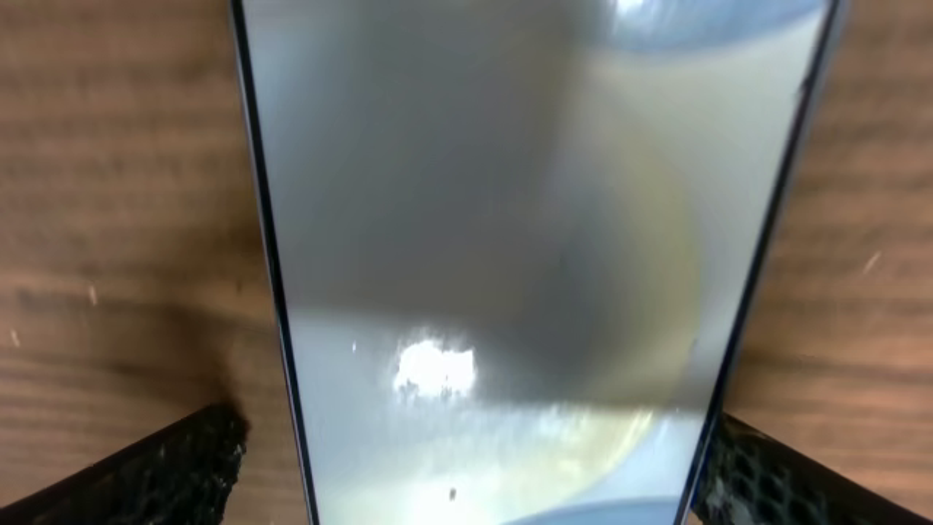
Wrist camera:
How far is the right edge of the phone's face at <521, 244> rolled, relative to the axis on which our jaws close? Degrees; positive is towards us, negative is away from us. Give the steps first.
Normal (right, down, forward): x=-0.02, y=0.41, z=-0.91
Line between the fingertips: x=1.00, y=0.01, z=0.00
Result: 1
